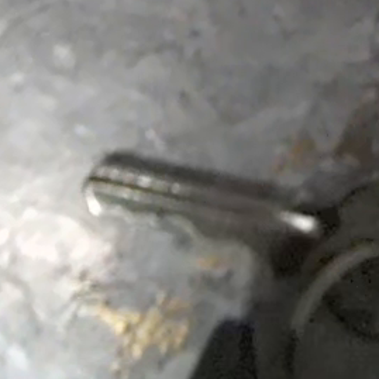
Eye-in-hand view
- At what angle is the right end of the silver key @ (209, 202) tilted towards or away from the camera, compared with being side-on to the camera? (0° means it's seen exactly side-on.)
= 4 degrees towards the camera.
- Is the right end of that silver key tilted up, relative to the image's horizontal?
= Nope.
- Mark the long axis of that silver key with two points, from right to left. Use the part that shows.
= (328, 233) and (89, 171)
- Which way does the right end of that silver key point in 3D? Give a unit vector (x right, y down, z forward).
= [0.96, 0.25, -0.09]
